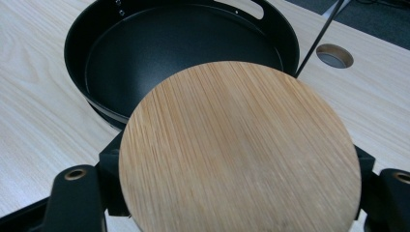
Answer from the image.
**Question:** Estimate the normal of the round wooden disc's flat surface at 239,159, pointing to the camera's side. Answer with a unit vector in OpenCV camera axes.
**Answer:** (0.00, -0.52, -0.85)

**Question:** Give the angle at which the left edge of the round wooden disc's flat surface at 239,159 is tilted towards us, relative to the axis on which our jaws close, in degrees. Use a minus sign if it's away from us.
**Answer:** 0

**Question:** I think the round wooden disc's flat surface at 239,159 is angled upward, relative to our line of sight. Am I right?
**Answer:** yes

